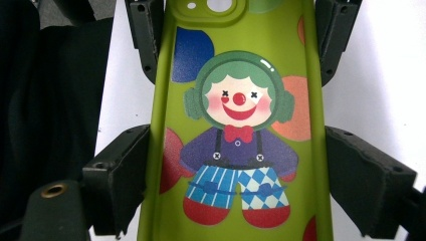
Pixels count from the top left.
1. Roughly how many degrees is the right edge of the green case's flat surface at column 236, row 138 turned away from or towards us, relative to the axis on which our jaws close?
towards by 1°
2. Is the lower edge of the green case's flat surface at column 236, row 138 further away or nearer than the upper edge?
nearer
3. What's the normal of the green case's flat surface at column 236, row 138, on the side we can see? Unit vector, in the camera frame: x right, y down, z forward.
(-0.01, -0.26, -0.97)
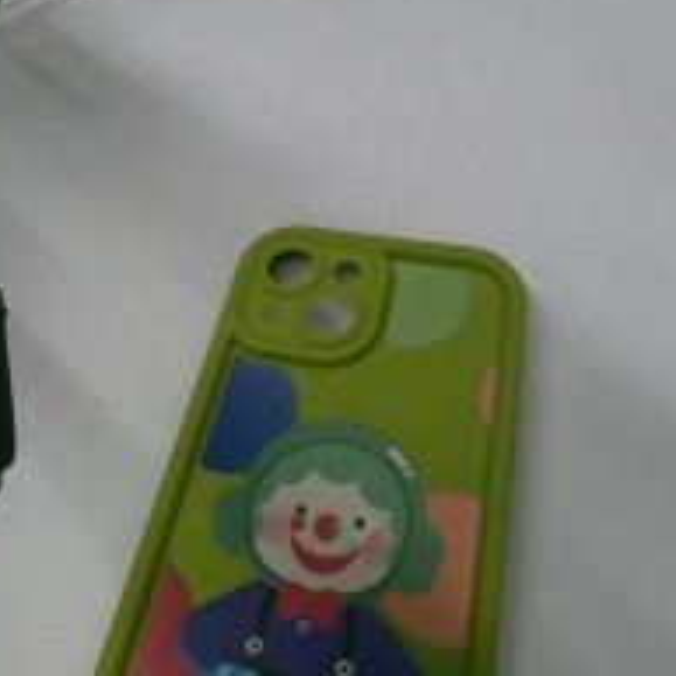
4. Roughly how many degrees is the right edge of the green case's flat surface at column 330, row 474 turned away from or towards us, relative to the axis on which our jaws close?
towards by 6°
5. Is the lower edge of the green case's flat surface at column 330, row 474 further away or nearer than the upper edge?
nearer
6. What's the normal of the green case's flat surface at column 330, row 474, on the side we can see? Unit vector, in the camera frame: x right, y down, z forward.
(-0.07, -0.51, -0.86)
